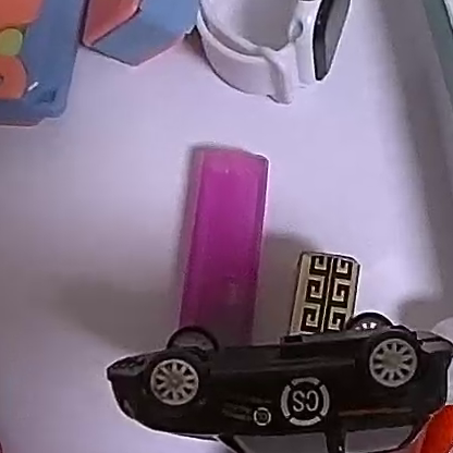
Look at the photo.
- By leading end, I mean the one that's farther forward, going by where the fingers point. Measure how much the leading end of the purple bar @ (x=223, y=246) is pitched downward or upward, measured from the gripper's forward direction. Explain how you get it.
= Ends: upper (x=233, y=148); lower (x=212, y=343)
Axis, lower to upper (right, down, forward): (0.10, -0.96, 0.28)
Fingers: (-0.03, -0.35, 0.94)
Result: Up by 54 deg.
